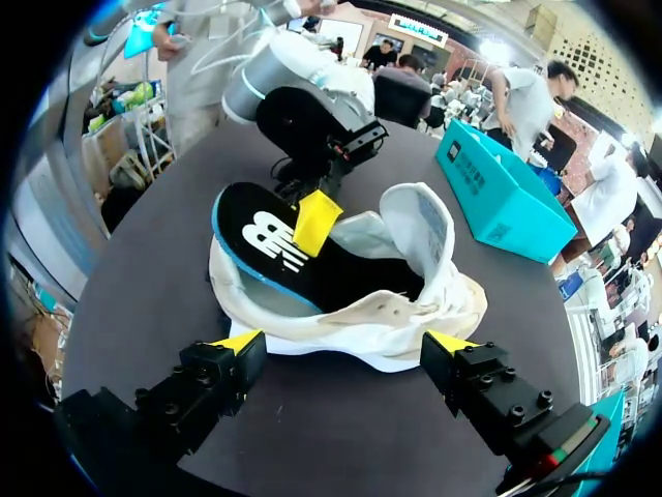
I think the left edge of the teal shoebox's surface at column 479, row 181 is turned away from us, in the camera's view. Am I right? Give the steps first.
Normal (right, down, forward): [-0.98, -0.19, -0.07]
Result: Yes.

